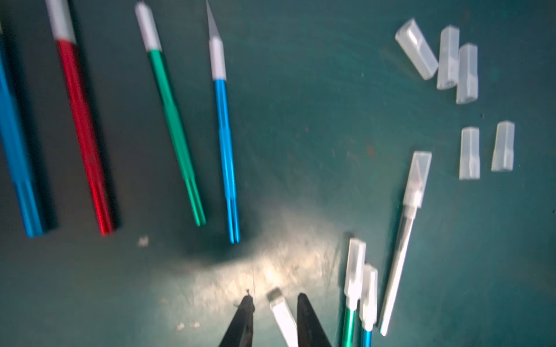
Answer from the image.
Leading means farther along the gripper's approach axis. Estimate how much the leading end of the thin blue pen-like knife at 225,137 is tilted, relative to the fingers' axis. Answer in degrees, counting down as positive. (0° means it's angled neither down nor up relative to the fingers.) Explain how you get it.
Ends: upper 211,1; lower 235,243
Axis, lower to upper (right, down, forward): x=-0.08, y=-1.00, z=-0.06
Fingers: x=-0.01, y=-0.41, z=0.91
Result: -70
